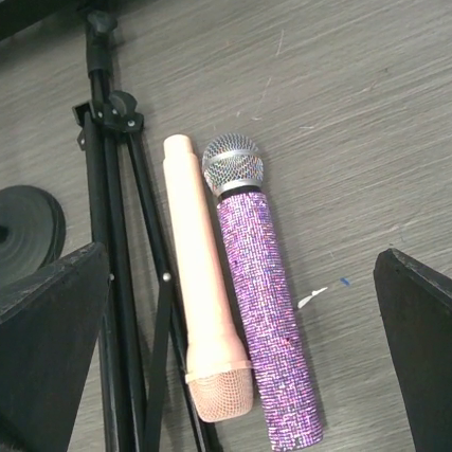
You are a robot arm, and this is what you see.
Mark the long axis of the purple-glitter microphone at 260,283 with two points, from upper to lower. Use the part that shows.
228,134 and 295,449
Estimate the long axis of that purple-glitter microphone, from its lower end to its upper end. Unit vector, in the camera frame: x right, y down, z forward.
(-0.19, -0.95, 0.26)
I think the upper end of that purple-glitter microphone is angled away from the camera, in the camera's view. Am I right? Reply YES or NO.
YES
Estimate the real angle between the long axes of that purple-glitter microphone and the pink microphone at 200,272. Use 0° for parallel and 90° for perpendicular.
9 deg.
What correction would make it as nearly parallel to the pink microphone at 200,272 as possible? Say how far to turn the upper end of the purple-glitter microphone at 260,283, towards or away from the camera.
Turn it away from the camera by 9 deg.
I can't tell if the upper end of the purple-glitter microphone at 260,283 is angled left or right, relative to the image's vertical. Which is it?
Left.
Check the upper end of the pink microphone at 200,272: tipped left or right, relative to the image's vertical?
Left.
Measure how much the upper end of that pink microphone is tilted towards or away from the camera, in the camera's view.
Away by 21 deg.
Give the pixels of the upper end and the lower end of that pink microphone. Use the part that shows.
175,135 and 227,418
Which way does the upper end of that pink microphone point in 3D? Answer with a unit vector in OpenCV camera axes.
(-0.20, -0.89, 0.41)
